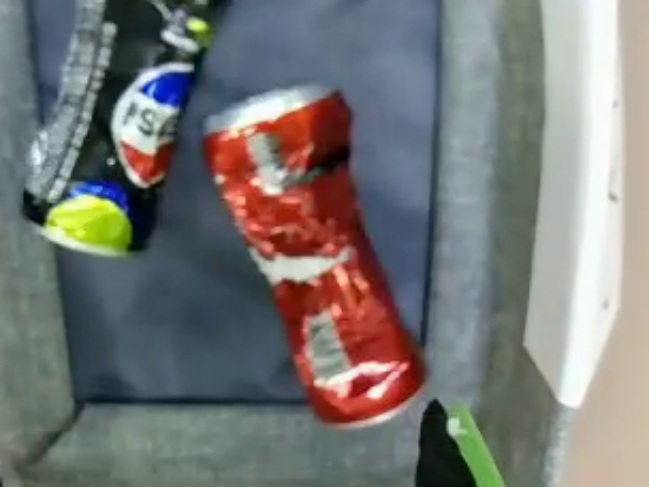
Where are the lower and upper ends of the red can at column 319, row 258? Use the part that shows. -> column 379, row 422 and column 256, row 95
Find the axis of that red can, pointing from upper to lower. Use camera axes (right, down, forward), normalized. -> [0.33, 0.89, 0.32]
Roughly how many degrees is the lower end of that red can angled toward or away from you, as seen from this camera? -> Away by 20°
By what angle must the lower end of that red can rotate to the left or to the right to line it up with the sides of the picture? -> Turn it left by 21°
